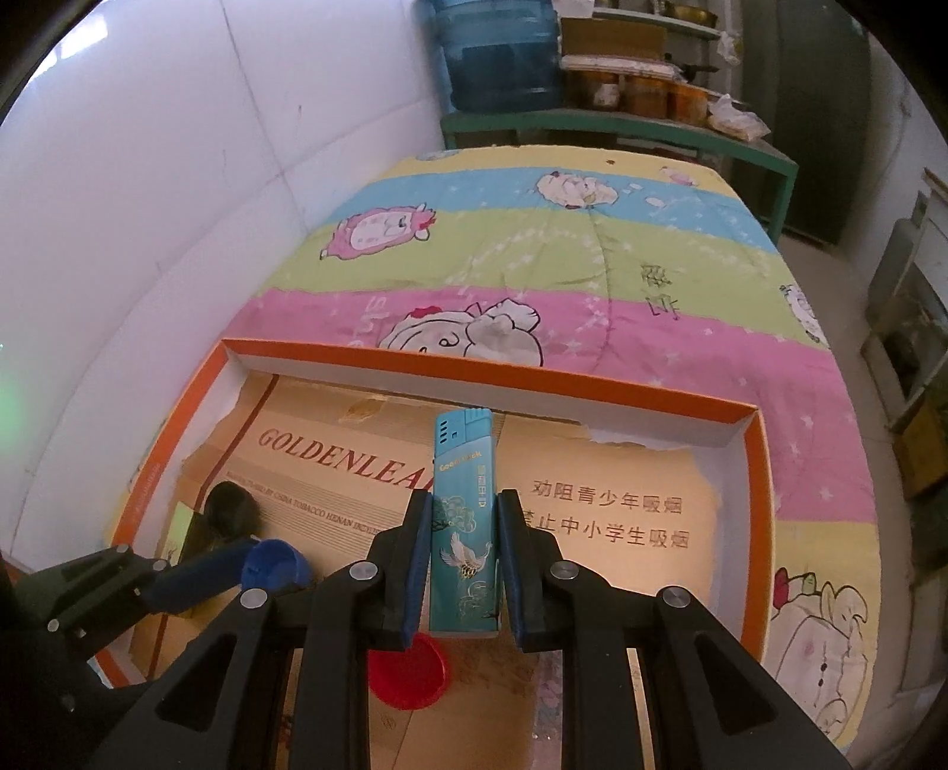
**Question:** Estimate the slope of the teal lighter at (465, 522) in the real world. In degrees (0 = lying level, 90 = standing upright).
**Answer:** 3 deg

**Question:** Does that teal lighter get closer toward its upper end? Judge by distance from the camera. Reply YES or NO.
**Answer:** NO

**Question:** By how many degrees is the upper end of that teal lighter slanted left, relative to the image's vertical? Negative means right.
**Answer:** 0

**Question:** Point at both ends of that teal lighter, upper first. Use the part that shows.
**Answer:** (465, 408) and (464, 636)

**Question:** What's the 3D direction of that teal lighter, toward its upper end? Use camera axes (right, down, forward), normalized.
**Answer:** x=-0.01, y=-0.81, z=0.59

